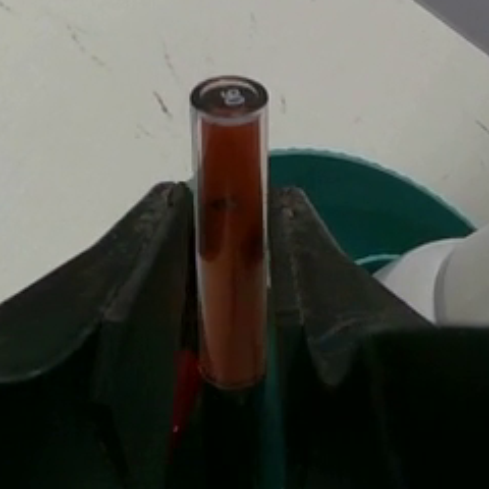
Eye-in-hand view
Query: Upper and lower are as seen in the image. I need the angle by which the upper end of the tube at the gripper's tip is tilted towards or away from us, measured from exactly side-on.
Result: towards us by 35 degrees
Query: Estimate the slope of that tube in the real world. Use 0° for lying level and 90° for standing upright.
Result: 52 degrees
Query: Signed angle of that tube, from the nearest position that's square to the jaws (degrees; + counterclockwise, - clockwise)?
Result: 0
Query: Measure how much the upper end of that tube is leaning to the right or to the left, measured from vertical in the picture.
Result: to the left by 1 degree
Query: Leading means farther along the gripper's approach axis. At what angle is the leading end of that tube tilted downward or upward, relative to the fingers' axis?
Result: upward by 64 degrees
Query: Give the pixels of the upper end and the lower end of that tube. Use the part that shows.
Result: (229, 76) and (232, 390)
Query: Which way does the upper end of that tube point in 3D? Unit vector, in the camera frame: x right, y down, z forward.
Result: [0.00, -0.83, -0.56]
